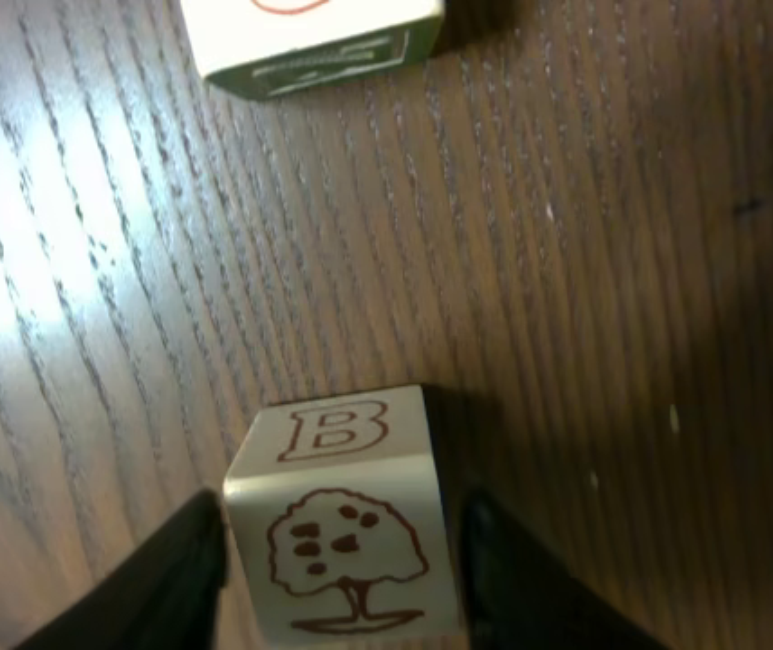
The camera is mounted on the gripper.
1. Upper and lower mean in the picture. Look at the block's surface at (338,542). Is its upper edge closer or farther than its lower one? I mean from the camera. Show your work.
Normal (right, down, forward): [0.06, 0.20, -0.98]
Result: Closer
